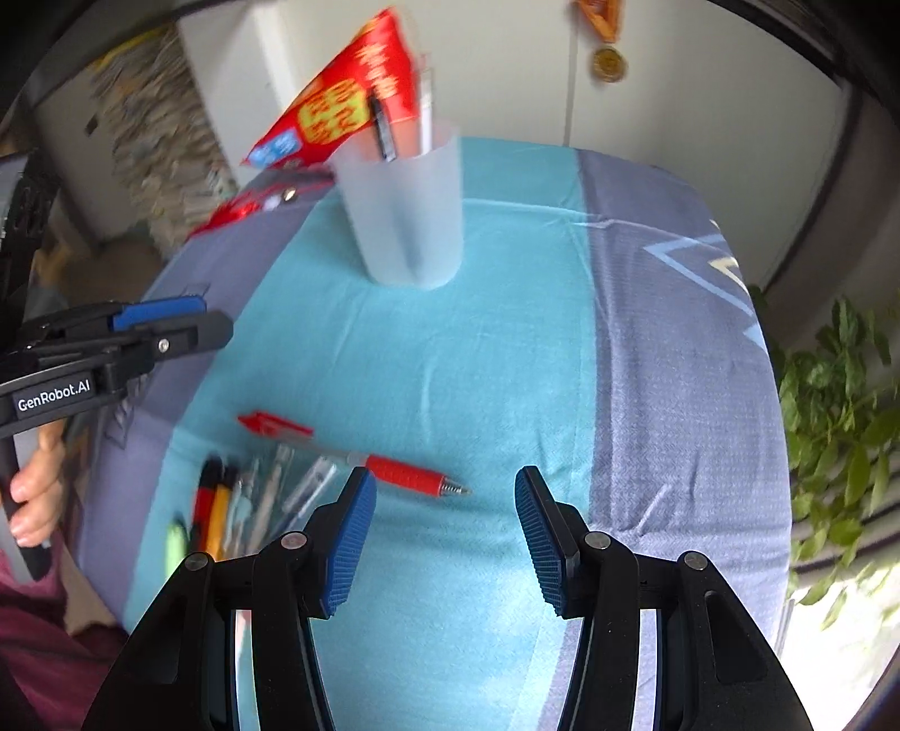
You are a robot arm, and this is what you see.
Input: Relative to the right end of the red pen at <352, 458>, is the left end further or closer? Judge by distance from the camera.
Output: Further.
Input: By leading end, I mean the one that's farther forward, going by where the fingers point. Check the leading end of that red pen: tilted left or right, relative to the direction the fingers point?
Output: Left.
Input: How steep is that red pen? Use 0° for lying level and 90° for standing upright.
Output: 5 degrees.
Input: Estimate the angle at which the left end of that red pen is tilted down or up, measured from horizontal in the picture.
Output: 20 degrees up.
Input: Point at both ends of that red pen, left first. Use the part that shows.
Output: <239, 412> and <469, 495>
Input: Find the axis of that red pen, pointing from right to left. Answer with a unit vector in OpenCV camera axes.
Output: (-0.94, -0.19, 0.30)
